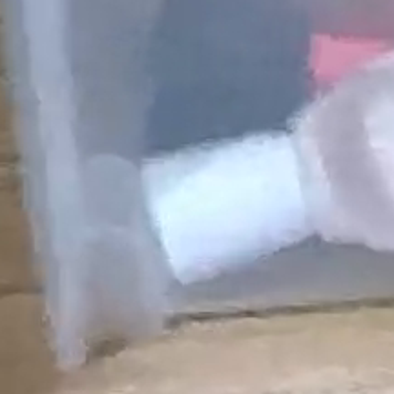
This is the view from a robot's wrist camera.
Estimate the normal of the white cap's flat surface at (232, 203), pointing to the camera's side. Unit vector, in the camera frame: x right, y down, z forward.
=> x=0.14, y=0.67, z=-0.73
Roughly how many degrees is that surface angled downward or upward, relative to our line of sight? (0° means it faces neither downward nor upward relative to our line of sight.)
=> 43 degrees downward
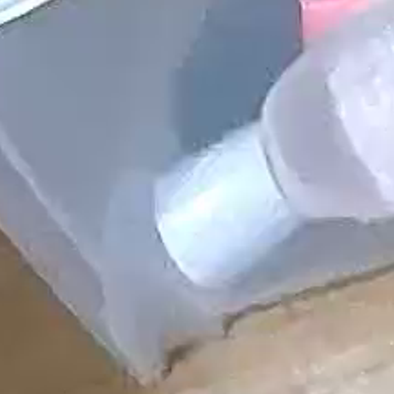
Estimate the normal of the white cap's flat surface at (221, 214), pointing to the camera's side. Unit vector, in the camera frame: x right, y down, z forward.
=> x=-0.06, y=0.75, z=-0.66
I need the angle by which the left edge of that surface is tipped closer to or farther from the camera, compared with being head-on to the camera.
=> 3 degrees farther from the camera
